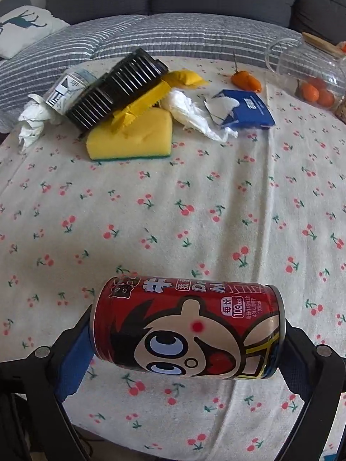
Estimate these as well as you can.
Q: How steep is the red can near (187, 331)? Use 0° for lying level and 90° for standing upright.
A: 2 deg
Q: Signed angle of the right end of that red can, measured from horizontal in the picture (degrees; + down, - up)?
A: 5
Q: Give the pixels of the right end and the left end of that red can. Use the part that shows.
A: (285, 333) and (90, 317)
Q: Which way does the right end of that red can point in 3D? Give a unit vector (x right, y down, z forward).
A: [0.99, 0.07, -0.12]
